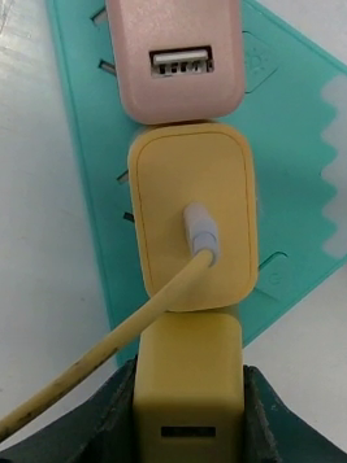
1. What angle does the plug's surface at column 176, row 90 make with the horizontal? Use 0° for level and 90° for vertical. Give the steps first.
Normal (right, down, forward): x=0.09, y=0.32, z=-0.94
Up: x=0.29, y=0.20, z=-0.94
Result: 14°.
